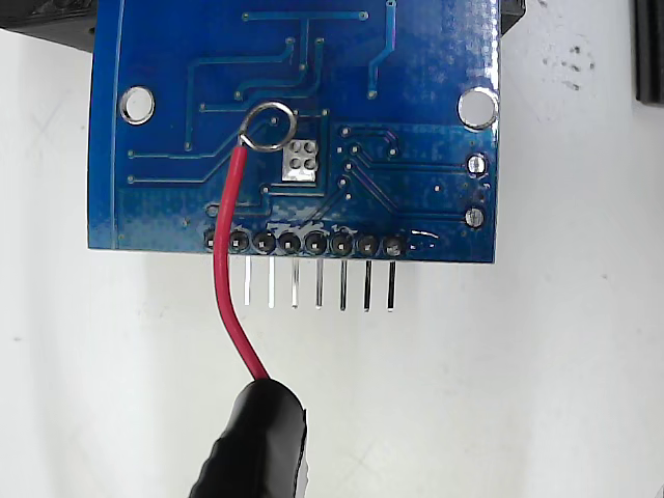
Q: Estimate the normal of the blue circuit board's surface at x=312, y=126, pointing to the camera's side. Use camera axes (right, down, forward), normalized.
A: [-0.05, 0.13, -0.99]
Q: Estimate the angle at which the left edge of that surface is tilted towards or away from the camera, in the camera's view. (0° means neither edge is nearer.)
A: 4 degrees away
